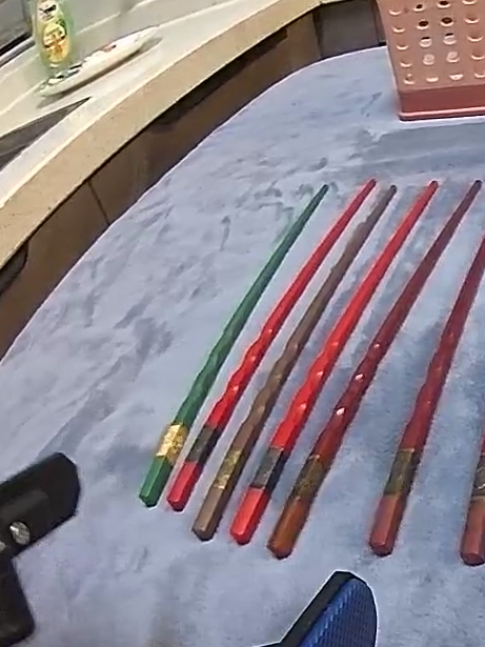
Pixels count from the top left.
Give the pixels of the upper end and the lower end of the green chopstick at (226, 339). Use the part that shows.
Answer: (327, 185) and (144, 504)
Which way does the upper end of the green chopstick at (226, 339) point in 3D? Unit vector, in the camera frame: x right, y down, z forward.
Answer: (0.40, -0.64, 0.66)
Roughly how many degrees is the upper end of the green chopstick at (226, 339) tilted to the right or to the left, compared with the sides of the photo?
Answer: 30 degrees to the right.
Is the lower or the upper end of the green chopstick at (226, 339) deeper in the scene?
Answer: The upper end.
